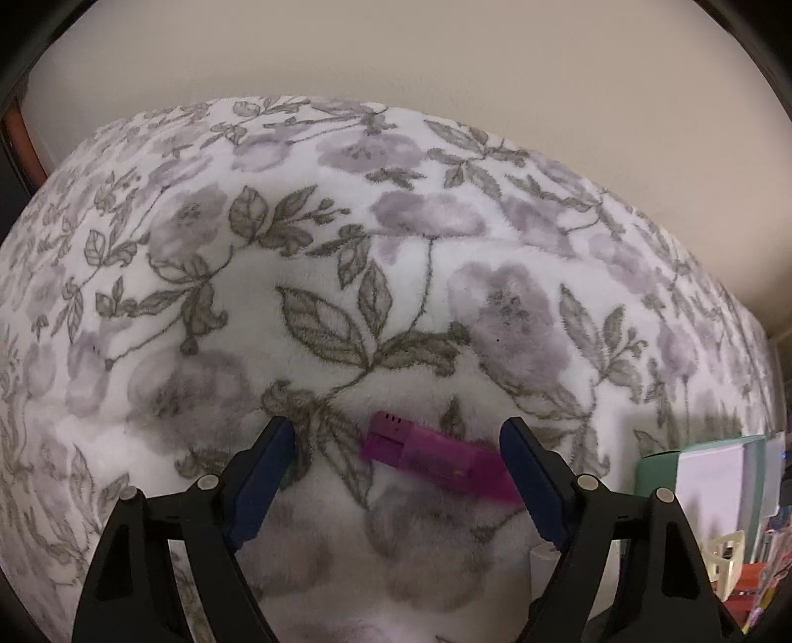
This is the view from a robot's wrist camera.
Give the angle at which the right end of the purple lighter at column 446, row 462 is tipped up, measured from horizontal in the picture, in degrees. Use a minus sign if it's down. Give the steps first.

Ends: right column 527, row 492; left column 368, row 427
Result: -22

